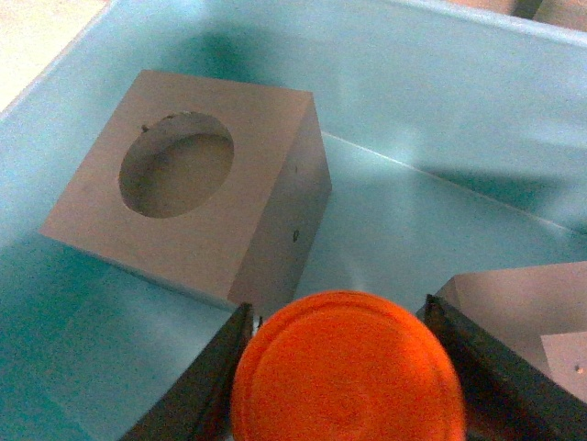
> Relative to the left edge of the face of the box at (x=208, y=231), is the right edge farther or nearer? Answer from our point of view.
Nearer
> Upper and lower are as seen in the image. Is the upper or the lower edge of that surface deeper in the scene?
Upper
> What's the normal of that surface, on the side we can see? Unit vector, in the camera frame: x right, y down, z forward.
[-0.17, -0.42, -0.89]
